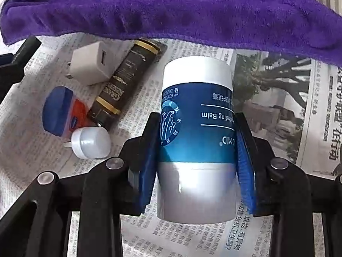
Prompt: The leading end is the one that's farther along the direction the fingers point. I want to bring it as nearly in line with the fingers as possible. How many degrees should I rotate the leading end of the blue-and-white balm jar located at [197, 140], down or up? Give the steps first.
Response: Ends: upper [195, 56]; lower [199, 223]
Axis, lower to upper (right, down, forward): (0.02, -0.98, 0.18)
Fingers: (0.10, -0.52, 0.85)
Result: Turn it 48 degrees down.

